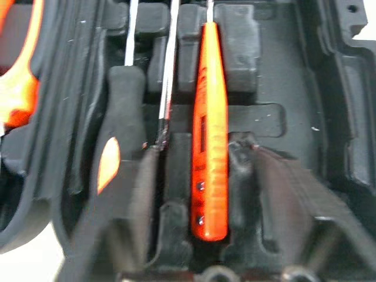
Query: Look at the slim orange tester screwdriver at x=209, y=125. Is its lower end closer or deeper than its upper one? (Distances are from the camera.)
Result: closer
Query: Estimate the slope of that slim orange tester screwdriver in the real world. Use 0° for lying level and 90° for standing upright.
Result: 3°
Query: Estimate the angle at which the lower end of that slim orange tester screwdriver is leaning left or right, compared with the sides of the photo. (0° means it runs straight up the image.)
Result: left by 1°
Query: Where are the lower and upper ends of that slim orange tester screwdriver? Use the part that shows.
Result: x=207, y=241 and x=211, y=0
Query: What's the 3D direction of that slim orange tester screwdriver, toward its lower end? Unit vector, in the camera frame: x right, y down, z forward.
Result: [-0.04, 0.97, -0.25]
